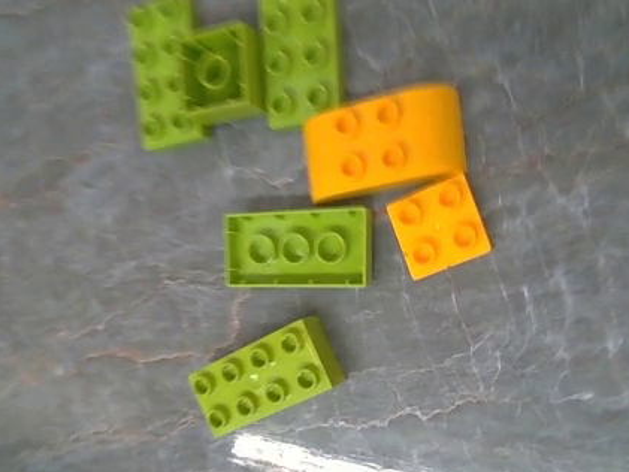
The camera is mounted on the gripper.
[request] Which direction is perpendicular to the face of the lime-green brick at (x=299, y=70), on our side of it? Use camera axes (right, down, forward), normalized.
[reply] (-0.32, -0.06, -0.94)
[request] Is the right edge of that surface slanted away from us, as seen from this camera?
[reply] no
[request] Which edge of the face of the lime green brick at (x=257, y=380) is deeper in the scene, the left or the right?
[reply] left
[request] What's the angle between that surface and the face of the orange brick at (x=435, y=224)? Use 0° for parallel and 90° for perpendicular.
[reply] 1 degree
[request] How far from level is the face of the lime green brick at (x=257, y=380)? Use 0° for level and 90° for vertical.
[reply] 1 degree
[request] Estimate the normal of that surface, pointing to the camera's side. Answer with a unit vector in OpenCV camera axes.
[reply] (-0.37, -0.06, -0.93)
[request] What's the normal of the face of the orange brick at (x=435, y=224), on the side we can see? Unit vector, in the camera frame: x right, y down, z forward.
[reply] (-0.36, -0.04, -0.93)
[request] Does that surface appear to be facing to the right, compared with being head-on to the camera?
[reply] no
